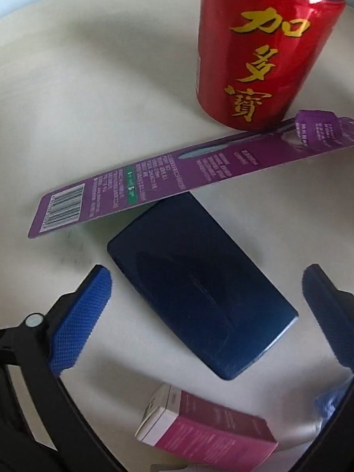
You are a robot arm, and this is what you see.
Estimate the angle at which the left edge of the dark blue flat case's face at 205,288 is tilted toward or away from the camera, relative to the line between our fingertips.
2 degrees toward the camera
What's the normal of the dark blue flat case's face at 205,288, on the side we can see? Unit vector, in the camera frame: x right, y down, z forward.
[-0.07, -0.15, -0.99]
